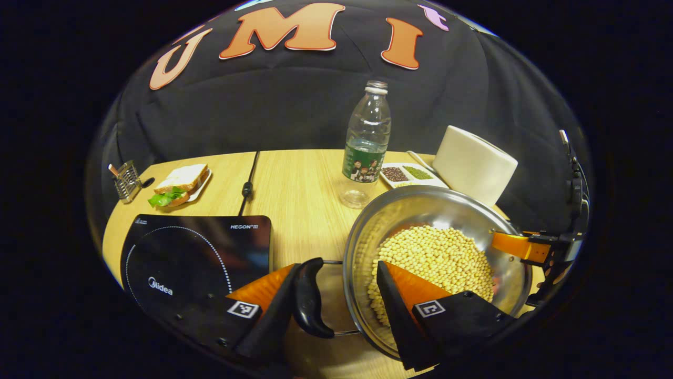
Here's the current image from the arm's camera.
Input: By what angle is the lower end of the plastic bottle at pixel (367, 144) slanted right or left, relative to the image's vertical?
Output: Left by 11°.
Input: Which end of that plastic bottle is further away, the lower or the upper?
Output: Lower.
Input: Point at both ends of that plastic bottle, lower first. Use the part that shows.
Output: (353, 208) and (377, 81)
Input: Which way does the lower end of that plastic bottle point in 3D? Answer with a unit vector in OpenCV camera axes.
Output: (-0.11, 0.86, 0.50)
